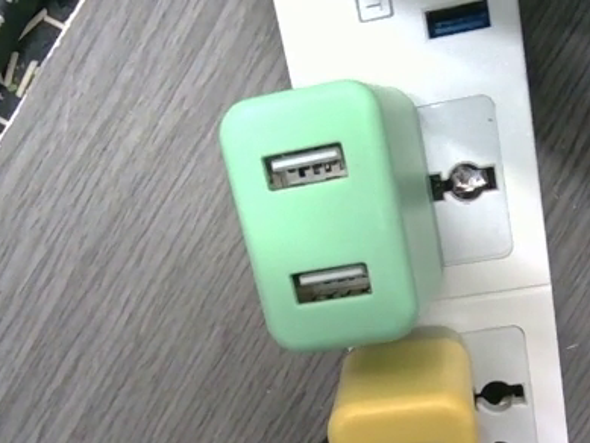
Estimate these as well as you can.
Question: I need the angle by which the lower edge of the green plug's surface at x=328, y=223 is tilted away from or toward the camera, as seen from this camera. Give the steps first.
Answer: Normal (right, down, forward): x=-0.26, y=0.05, z=-0.97
Result: 3° away from the camera

